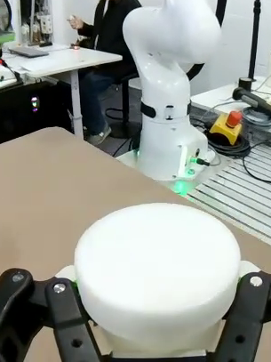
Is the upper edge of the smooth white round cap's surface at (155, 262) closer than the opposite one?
No.

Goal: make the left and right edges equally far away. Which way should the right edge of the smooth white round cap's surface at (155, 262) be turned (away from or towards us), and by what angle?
Turn it 6 degrees away from us.

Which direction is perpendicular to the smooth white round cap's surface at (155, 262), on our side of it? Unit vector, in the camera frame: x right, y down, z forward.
[-0.11, -0.85, -0.52]

